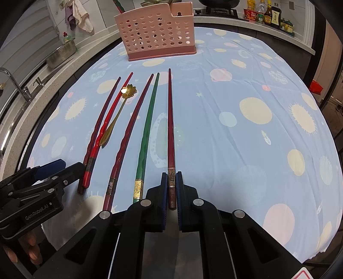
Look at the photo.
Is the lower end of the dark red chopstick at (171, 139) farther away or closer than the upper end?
Closer
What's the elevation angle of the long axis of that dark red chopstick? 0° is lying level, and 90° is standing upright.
1 deg
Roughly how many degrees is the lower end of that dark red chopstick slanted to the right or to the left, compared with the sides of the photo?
Right by 1 deg
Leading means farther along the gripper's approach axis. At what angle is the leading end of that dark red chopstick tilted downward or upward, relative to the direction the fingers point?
Up by 43 deg
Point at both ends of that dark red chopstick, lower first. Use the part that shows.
(172, 210) and (169, 68)
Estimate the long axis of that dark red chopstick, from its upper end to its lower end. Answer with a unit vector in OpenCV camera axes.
(0.02, 0.83, -0.56)
